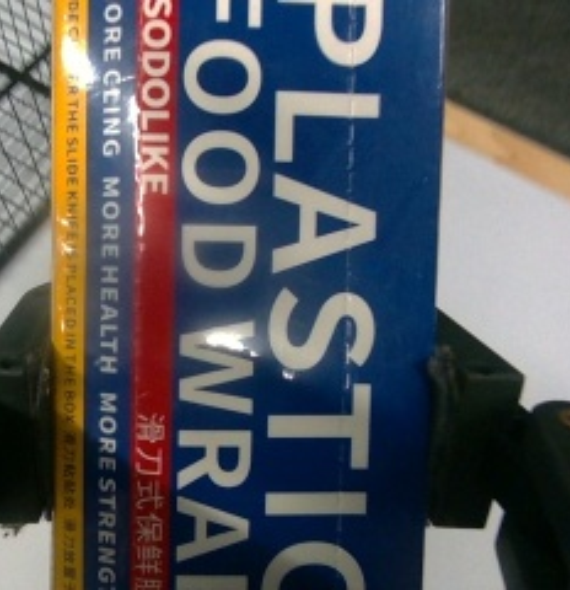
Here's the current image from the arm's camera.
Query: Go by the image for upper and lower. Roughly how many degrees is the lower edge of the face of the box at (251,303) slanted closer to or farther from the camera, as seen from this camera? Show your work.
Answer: Normal (right, down, forward): [0.22, 0.07, -0.97]
Result: farther from the camera by 5°
